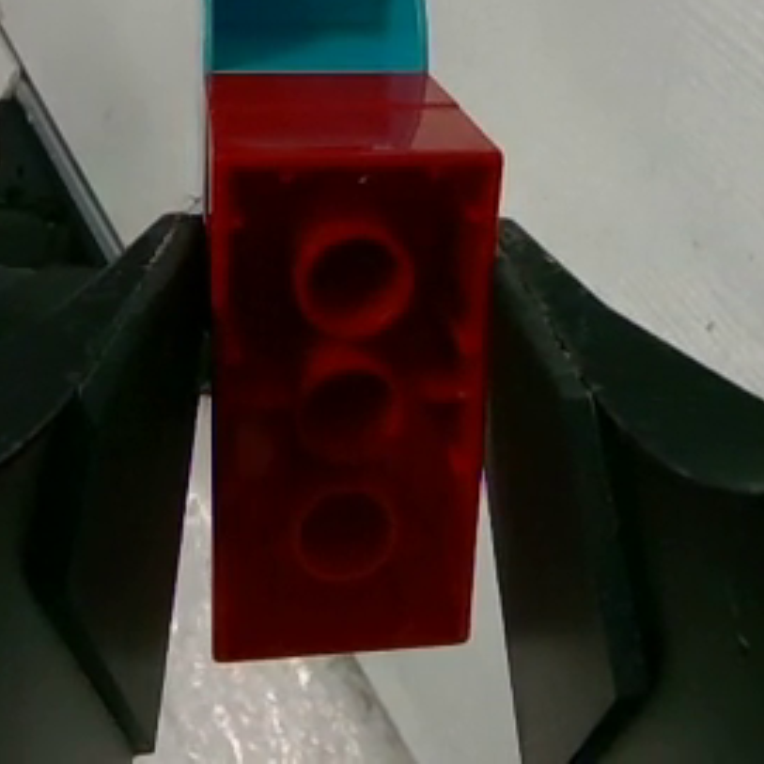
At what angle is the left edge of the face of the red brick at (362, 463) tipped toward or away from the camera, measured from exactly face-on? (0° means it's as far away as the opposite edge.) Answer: toward the camera by 7°
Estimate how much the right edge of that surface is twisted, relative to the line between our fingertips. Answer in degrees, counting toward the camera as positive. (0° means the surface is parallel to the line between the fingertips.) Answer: -6
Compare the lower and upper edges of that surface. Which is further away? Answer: the lower edge
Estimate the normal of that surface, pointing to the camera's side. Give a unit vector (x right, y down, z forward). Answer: x=0.12, y=0.42, z=-0.90
